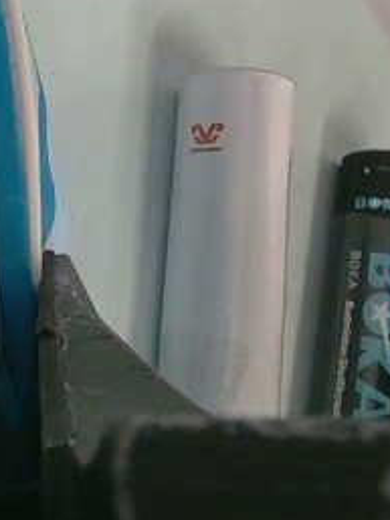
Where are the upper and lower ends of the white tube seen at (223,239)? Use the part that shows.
(234,69) and (212,413)
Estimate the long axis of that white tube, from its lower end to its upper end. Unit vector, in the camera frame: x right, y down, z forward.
(0.08, -1.00, 0.04)
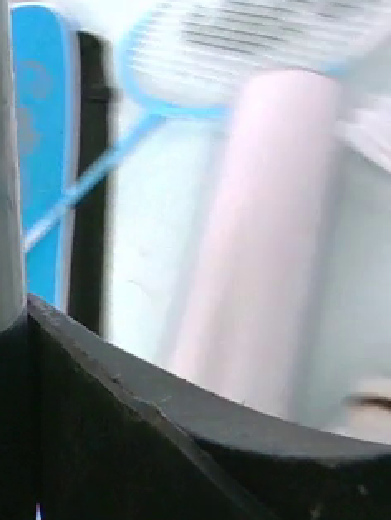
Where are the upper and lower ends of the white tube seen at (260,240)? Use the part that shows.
(289,70) and (232,404)
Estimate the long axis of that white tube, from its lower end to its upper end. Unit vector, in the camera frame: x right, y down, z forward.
(0.17, -0.88, 0.45)
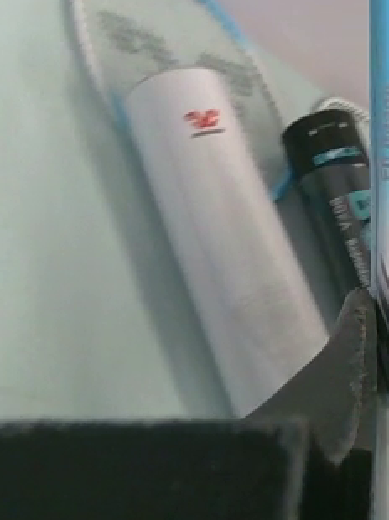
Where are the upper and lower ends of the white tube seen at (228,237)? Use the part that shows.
(167,72) and (288,396)
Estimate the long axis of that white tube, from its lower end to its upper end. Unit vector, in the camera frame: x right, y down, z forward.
(-0.32, -0.91, 0.26)
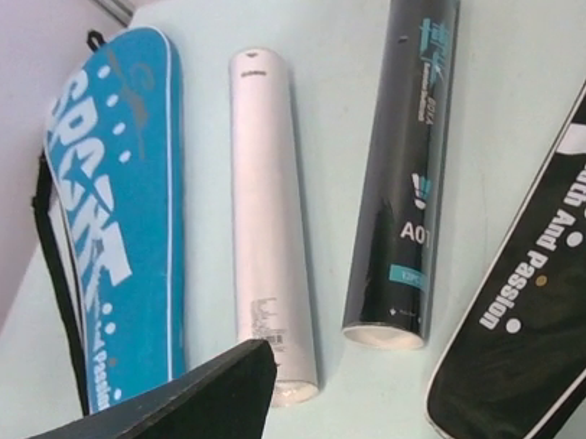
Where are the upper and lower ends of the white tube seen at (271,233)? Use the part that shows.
(252,48) and (290,405)
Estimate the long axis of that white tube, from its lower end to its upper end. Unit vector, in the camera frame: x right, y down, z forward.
(-0.09, -0.80, 0.59)
